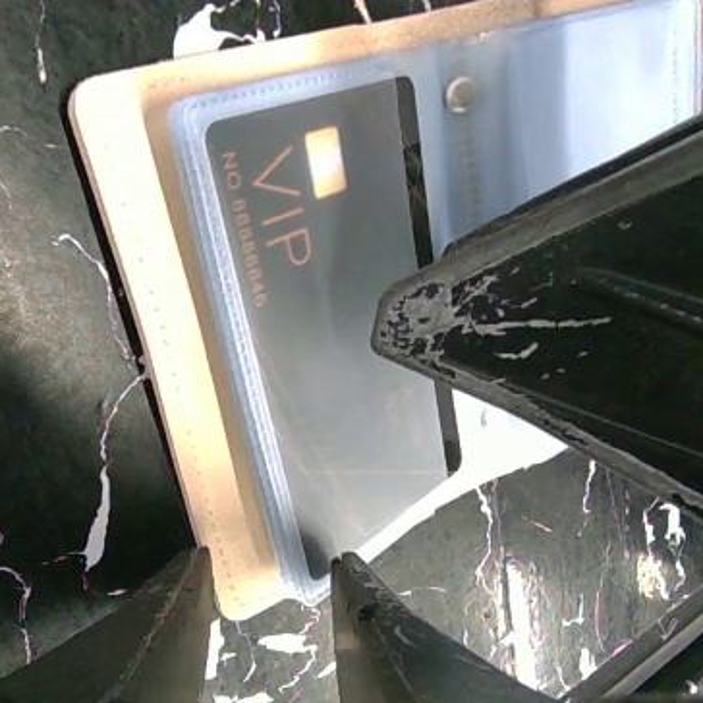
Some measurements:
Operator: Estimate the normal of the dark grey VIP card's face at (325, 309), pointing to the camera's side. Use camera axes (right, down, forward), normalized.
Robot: x=0.57, y=0.10, z=-0.82
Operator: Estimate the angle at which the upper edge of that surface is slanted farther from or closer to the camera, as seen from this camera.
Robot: 4 degrees closer
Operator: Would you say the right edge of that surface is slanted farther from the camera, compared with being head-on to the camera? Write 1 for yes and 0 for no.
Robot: 1
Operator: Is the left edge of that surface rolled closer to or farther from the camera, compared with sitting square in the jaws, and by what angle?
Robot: 29 degrees closer
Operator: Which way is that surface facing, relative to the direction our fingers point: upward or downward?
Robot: up
